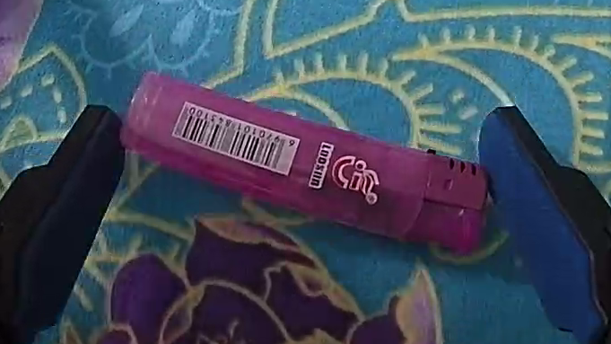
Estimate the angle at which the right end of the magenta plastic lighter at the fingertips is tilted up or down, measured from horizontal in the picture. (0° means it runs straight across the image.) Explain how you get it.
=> Ends: right [489, 214]; left [129, 104]
Result: down by 17 deg
